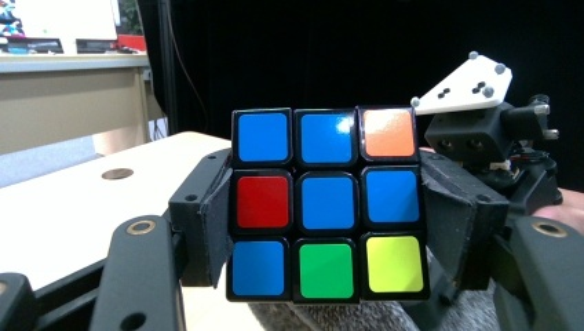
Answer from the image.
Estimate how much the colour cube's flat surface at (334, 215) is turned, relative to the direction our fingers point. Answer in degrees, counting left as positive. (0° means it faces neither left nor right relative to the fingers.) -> 4
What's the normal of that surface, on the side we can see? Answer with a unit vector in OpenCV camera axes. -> x=-0.06, y=-0.20, z=-0.98
